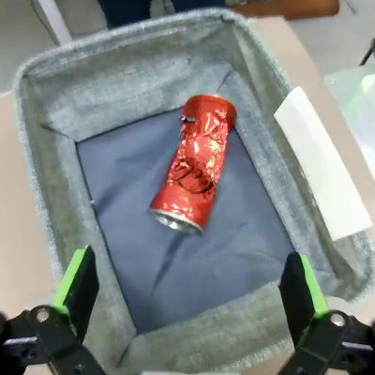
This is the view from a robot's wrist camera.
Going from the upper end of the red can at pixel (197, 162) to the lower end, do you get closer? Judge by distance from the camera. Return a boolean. True
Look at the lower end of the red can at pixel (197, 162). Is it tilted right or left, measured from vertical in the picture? Left
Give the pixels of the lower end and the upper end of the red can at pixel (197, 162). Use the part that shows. (178, 230) and (215, 95)
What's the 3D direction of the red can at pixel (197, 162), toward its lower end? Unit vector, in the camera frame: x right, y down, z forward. (-0.25, 0.91, -0.32)
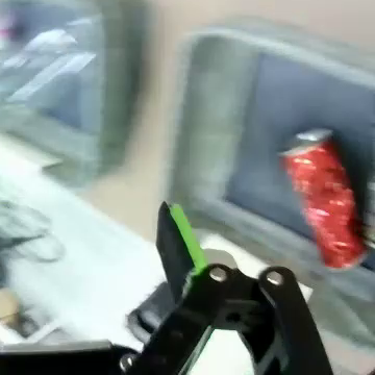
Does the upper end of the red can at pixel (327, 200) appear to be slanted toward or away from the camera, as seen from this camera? Toward
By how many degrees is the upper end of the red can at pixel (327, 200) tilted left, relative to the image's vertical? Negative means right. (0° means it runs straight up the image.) 18
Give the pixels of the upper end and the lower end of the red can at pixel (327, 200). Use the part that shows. (302, 133) and (347, 268)
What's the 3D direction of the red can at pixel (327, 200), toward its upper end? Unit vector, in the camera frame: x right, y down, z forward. (-0.43, -0.88, -0.19)
